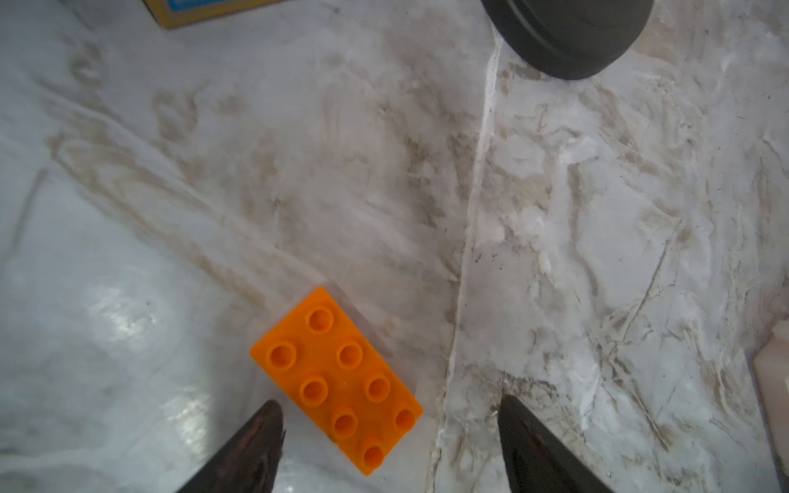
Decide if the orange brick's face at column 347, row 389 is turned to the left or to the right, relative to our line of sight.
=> right
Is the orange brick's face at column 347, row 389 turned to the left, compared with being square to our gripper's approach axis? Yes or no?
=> no
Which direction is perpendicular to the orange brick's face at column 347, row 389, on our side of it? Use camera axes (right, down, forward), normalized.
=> (0.34, -0.04, -0.94)
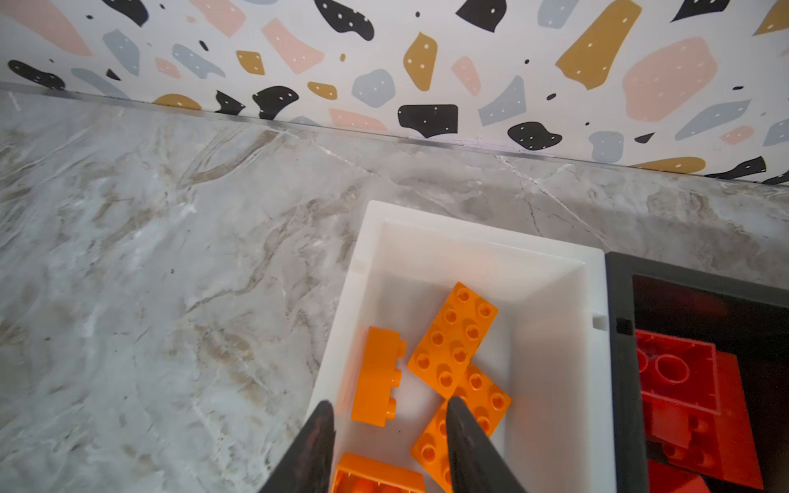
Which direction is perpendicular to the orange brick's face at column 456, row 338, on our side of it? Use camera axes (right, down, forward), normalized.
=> (-0.02, -0.43, -0.90)
